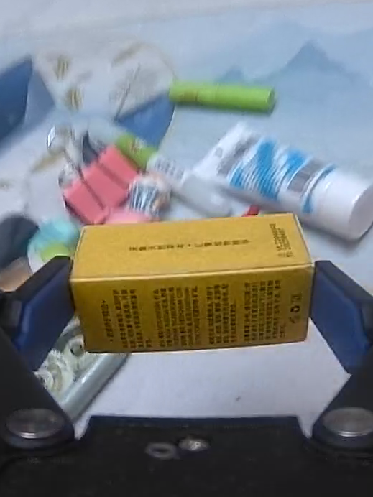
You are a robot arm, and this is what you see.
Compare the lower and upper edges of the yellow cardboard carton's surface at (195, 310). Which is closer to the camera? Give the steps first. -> Normal (right, down, forward): [0.02, 0.47, -0.88]
Result: upper
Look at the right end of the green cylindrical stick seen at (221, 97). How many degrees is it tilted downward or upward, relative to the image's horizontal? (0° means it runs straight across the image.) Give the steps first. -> Ends: right (275, 102); left (167, 92)
Result: 5 degrees down
